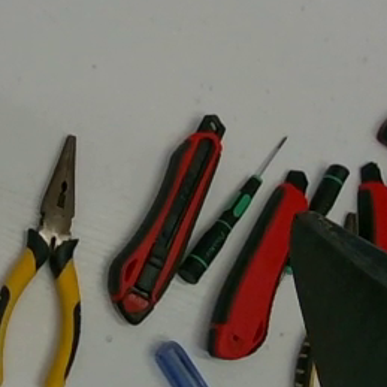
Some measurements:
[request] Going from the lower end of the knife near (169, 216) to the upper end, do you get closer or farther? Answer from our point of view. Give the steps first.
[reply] Ends: upper (216, 115); lower (122, 319)
Axis, lower to upper (right, down, forward): (0.39, -0.86, 0.32)
Result: farther
